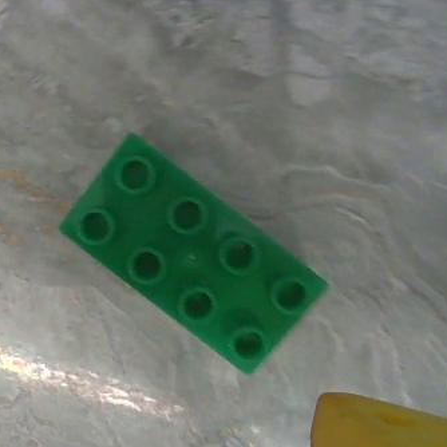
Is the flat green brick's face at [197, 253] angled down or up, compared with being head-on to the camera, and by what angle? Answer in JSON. {"direction": "down", "degrees": 10}
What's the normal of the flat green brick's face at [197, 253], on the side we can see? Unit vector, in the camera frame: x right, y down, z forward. [0.13, 0.12, -0.98]
